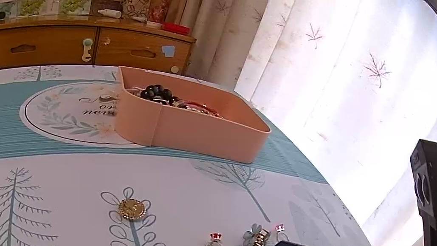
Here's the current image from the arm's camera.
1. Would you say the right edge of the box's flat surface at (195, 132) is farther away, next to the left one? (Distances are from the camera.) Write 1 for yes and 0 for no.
1
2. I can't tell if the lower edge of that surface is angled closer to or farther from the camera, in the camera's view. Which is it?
Farther
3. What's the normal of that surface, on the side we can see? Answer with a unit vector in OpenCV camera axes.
[0.31, 0.47, -0.83]
